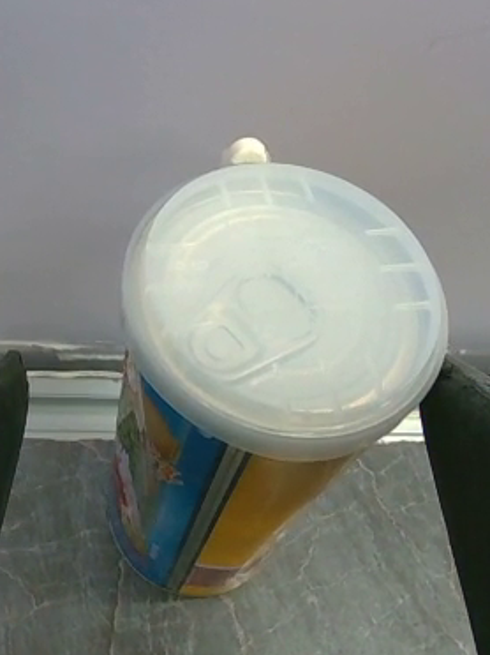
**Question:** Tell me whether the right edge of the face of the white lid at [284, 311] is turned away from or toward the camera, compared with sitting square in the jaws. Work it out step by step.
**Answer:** Normal (right, down, forward): [0.19, -0.51, -0.84]
Line between the fingertips: [1.00, 0.00, 0.03]
Result: Away from the camera.

